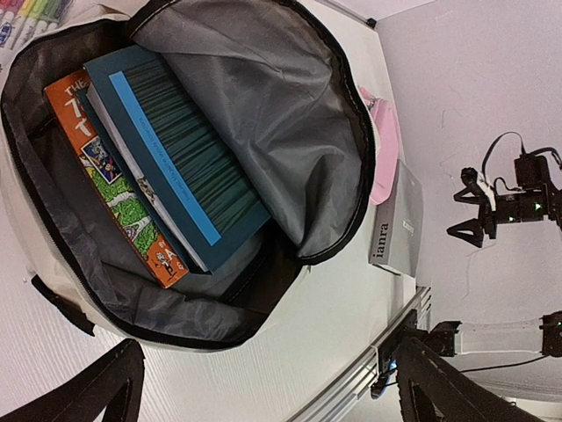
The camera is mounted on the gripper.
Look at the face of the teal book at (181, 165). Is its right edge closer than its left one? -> nope
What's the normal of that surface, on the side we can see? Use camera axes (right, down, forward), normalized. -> [0.68, -0.09, -0.73]
